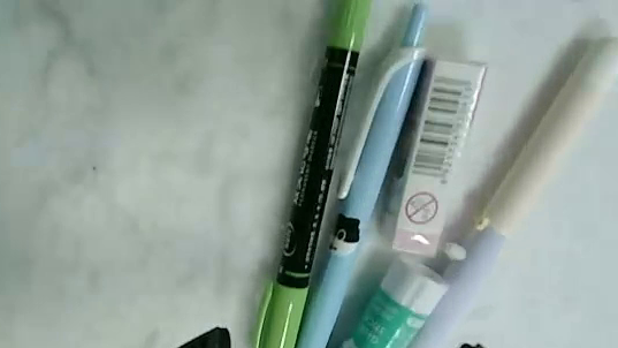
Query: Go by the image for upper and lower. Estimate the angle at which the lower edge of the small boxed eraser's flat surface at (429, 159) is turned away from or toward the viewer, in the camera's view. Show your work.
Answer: Normal (right, down, forward): [0.05, 0.13, -0.99]
Result: away by 7 degrees
